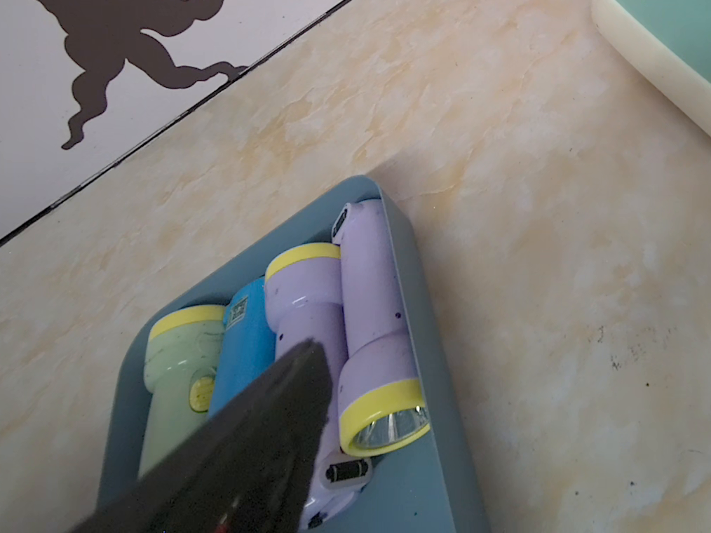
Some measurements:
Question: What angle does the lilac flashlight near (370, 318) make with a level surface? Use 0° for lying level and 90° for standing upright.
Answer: 4 degrees

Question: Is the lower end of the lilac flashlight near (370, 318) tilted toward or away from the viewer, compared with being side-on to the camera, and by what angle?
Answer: 34 degrees toward

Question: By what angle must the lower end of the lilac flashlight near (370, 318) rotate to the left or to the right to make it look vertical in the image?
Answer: Turn it 5 degrees left

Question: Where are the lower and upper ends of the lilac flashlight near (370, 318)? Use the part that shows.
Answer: (382, 454) and (359, 201)

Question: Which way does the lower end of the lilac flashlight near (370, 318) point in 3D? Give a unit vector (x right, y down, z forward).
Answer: (0.11, 0.79, -0.61)

